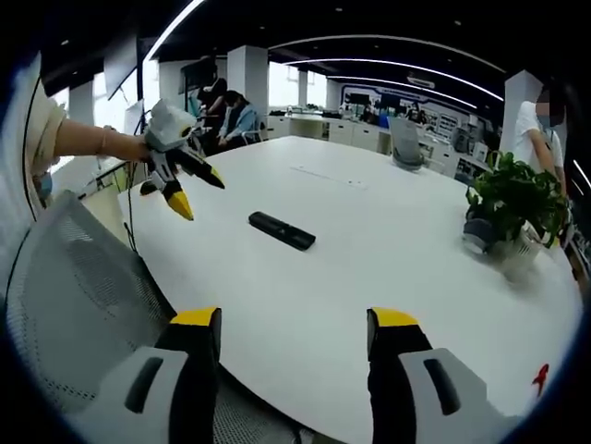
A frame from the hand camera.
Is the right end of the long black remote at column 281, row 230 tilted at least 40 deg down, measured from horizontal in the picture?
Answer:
no
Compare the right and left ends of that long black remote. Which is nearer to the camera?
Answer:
right
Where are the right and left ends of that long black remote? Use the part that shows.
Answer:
column 313, row 244 and column 249, row 216
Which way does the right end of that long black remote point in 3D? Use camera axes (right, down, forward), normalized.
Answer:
(0.83, 0.33, -0.46)
